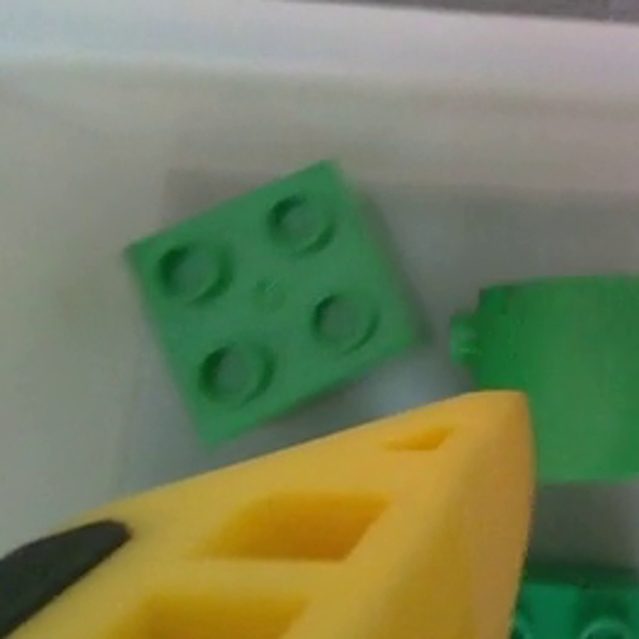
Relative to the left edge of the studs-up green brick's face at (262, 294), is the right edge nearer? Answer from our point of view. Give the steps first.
Normal (right, down, forward): [-0.19, 0.03, -0.98]
Result: Yes.
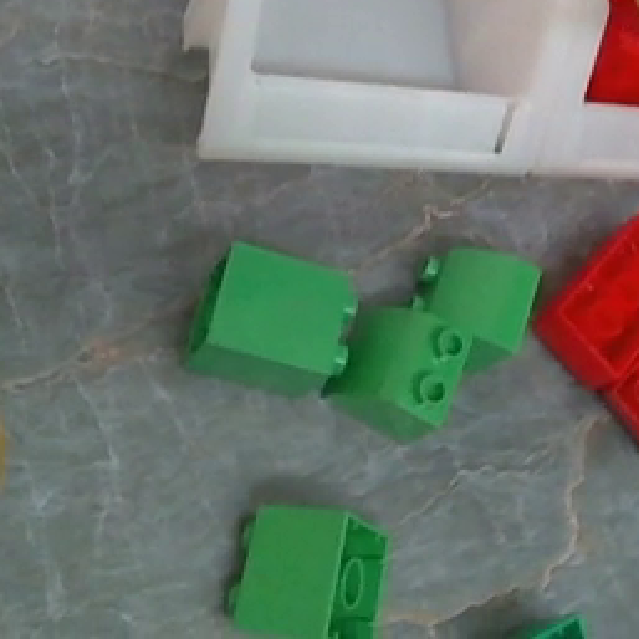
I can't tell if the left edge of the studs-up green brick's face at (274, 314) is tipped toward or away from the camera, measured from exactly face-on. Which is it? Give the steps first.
Normal (right, down, forward): [0.30, -0.23, -0.93]
Result: Toward.
